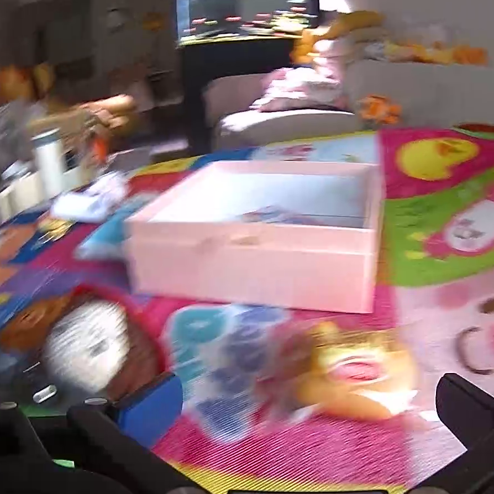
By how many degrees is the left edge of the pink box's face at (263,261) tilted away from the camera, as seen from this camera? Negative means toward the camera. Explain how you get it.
Normal (right, down, forward): x=-0.30, y=0.38, z=-0.88
Result: 17
